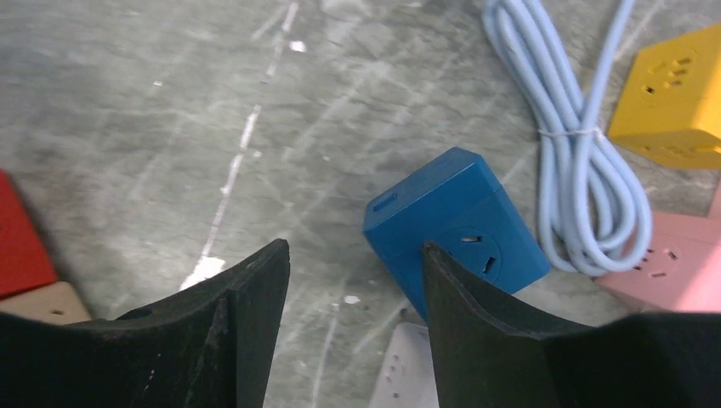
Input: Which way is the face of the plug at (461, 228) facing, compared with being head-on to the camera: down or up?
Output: down
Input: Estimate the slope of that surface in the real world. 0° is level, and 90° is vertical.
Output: 14 degrees
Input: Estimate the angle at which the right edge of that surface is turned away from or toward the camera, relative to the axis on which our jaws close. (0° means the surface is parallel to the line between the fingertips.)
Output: 0 degrees
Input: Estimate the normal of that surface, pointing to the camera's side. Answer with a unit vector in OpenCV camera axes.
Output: (-0.02, 0.23, -0.97)
